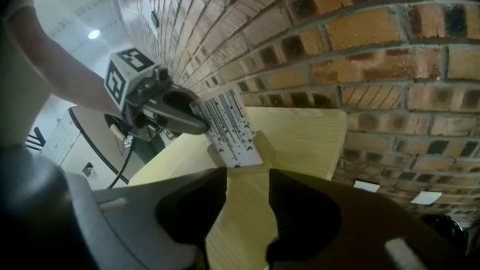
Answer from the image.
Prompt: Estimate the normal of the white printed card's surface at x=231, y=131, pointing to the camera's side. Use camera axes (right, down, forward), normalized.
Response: x=-0.32, y=0.49, z=-0.81

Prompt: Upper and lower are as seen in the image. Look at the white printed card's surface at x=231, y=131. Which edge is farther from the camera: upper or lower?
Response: the lower edge

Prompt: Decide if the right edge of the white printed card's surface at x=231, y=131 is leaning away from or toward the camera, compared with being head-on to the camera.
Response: toward the camera

